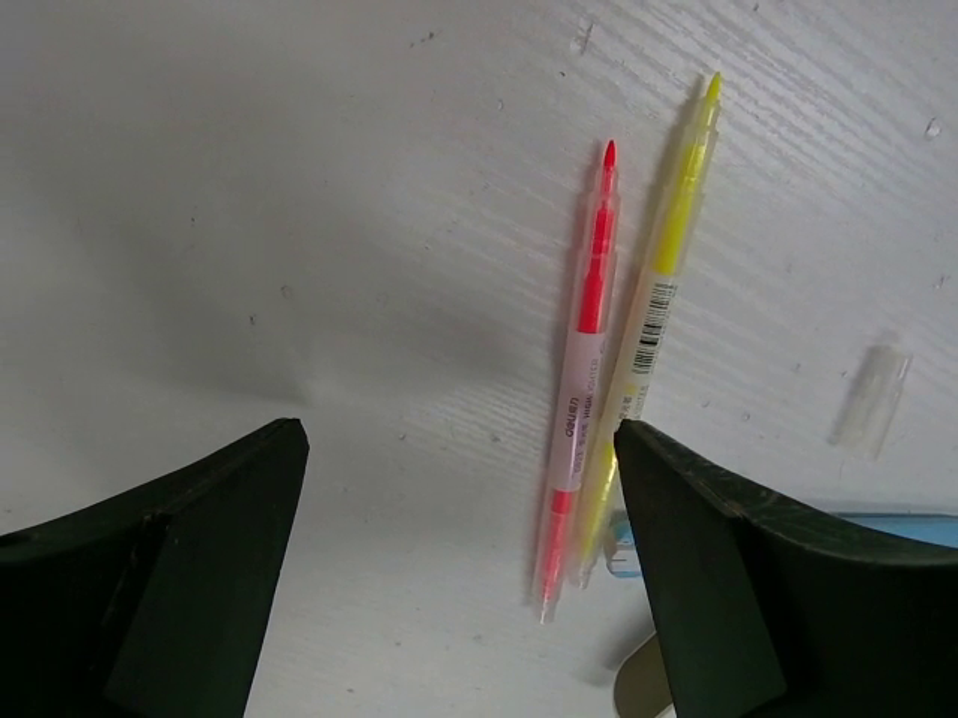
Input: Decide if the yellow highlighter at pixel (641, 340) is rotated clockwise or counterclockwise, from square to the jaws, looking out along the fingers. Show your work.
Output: Ends: upper (718, 73); lower (570, 582)
Axis, lower to upper (right, down, forward): (0.17, -0.92, -0.36)
Fingers: (0.00, -0.77, 0.64)
Result: CW
